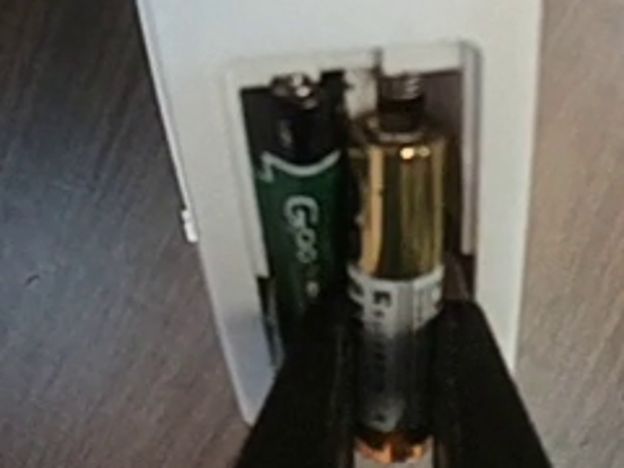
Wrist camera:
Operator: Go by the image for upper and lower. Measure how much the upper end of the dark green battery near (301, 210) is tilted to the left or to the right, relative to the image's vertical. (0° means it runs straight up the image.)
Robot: right by 3 deg
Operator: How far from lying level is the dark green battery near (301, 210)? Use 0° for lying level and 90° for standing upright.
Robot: 23 deg
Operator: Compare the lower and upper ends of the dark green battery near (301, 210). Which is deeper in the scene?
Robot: lower
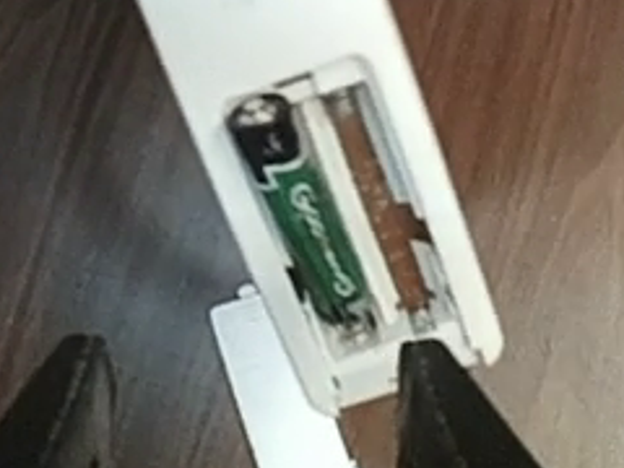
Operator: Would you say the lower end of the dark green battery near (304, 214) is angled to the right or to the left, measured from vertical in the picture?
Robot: right
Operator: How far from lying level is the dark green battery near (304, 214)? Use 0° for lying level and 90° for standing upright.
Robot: 46 deg
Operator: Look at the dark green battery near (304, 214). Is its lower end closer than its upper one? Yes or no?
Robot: no
